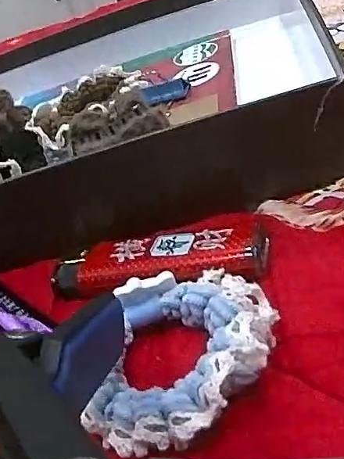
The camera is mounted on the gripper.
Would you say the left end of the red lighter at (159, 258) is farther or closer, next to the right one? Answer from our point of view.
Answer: Farther
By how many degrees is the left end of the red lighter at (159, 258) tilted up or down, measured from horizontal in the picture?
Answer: 11° down
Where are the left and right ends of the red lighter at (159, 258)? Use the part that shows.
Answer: (51, 279) and (267, 235)
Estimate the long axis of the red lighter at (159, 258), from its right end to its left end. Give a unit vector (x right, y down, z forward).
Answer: (-0.93, 0.20, 0.31)
